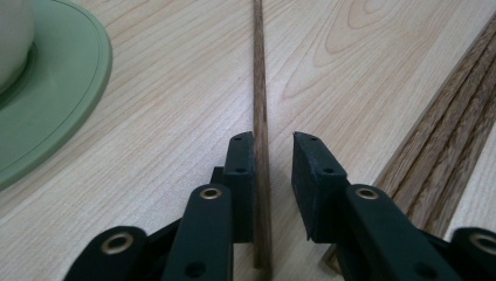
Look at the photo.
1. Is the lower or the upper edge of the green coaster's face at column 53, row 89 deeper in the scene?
the upper edge
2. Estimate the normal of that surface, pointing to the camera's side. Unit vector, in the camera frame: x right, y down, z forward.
[0.02, -0.50, -0.86]
